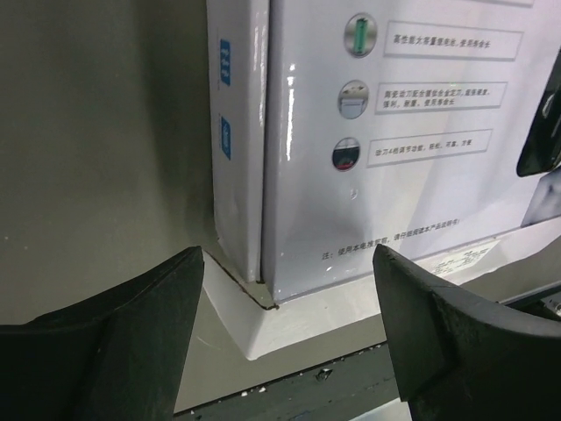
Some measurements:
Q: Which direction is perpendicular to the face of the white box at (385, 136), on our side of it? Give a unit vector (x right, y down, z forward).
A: (0.42, 0.44, -0.80)
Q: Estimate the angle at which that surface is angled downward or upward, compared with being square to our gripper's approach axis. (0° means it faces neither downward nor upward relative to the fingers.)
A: Up by 21°.
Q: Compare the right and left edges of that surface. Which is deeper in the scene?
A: Right.
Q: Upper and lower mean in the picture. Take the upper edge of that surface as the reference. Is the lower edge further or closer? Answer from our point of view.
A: Further.
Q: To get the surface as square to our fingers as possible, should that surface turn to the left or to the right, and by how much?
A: Turn it left by 28°.
